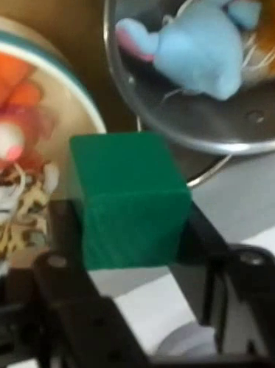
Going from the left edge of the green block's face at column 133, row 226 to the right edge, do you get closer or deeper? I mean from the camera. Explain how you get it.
Normal (right, down, forward): x=0.20, y=0.48, z=-0.85
Result: Deeper
